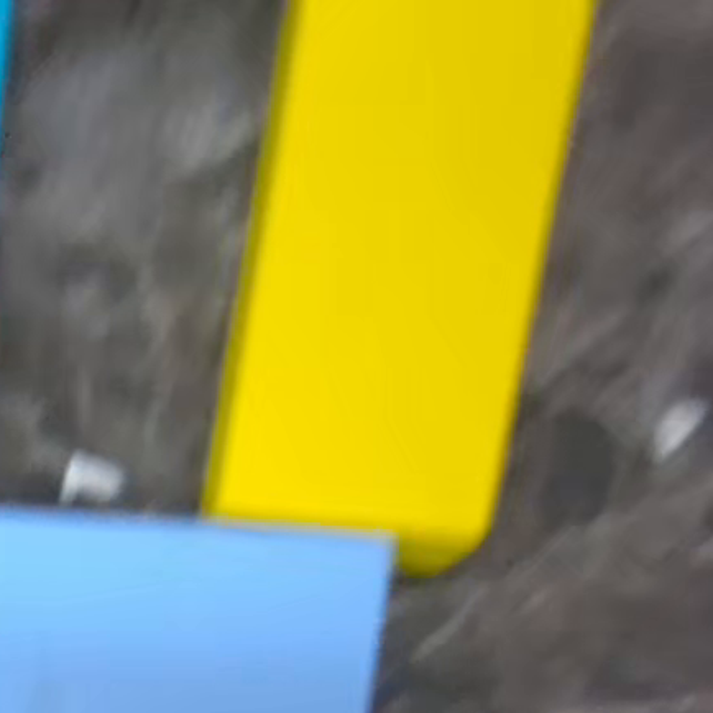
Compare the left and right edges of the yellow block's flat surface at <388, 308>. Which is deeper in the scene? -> right
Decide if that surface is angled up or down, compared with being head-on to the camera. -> up
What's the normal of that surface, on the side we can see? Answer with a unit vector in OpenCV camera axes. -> (0.23, -0.31, -0.92)
